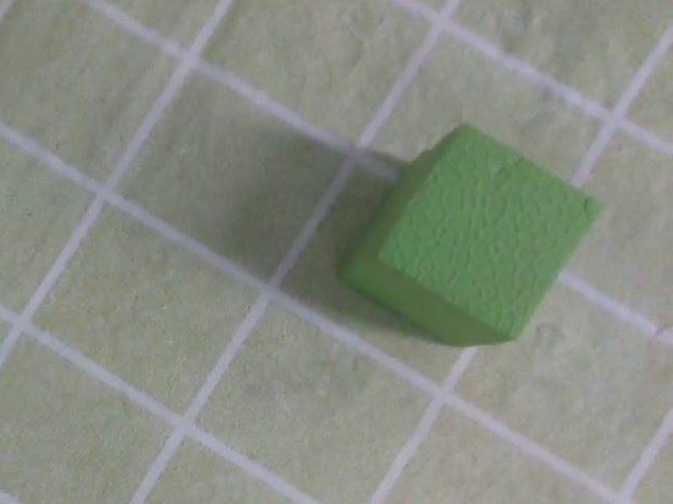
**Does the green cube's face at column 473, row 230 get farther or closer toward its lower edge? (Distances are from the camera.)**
closer

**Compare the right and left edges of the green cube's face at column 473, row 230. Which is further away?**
the right edge

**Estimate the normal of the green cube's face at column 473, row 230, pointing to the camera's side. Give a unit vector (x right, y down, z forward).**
[0.24, -0.16, -0.96]

